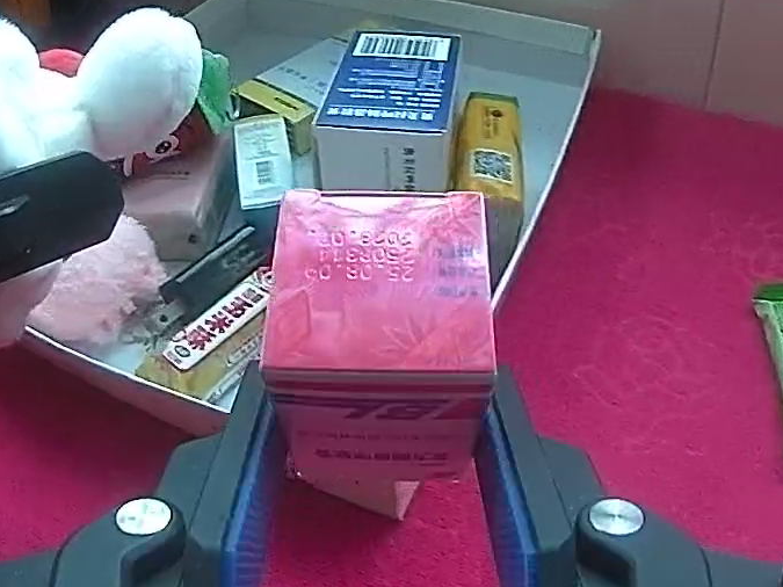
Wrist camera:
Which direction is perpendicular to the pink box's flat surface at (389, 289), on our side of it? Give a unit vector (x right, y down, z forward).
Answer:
[-0.04, -0.47, -0.88]
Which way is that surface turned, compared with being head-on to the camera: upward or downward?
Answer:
Up.
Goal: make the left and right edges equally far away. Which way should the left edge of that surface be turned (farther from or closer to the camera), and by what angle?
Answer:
Turn it closer to the camera by 3 degrees.
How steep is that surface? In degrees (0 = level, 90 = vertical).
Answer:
15 degrees.
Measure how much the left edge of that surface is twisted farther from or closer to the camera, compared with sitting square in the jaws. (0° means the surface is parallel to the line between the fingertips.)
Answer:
Farther by 3 degrees.
